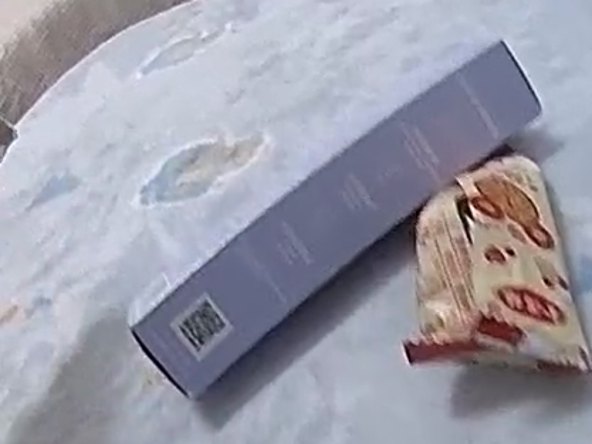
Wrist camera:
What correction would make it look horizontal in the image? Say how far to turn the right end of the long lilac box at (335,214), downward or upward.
Turn it 39 deg downward.
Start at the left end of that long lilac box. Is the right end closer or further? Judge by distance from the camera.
Further.
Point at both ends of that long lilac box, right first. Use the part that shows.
(525,72) and (158,372)
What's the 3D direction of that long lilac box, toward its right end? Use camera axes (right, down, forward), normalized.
(0.78, -0.62, 0.09)
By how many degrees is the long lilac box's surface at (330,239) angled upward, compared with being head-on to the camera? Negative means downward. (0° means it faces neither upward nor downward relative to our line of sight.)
-4
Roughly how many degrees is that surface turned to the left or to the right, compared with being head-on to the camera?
12 deg to the right.
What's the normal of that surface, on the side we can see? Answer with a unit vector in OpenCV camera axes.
(0.17, 0.05, -0.98)
